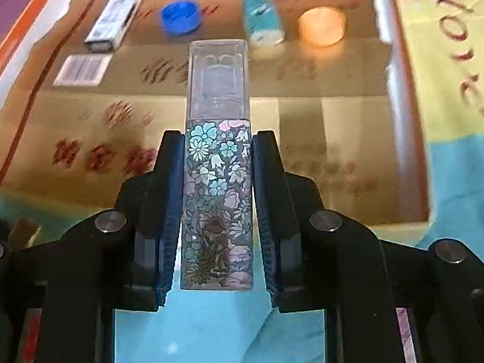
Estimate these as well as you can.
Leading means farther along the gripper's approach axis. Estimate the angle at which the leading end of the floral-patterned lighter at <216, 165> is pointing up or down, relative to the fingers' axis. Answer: Up by 40°
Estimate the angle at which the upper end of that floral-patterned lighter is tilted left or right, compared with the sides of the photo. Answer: Left by 1°
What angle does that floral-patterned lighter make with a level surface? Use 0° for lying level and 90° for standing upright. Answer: 12°
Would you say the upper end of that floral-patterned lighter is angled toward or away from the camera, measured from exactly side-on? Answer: Away
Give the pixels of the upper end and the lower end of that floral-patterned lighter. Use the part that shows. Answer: <215, 40> and <217, 289>
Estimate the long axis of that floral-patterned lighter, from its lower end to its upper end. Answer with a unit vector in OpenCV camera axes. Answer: [-0.04, -0.96, 0.26]
